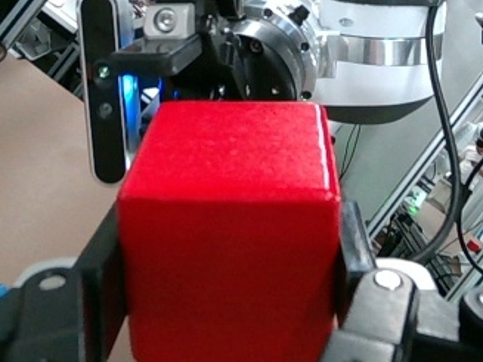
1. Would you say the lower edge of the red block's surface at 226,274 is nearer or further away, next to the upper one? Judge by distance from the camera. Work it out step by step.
Normal (right, down, forward): (-0.08, 0.50, -0.86)
Result: Further away
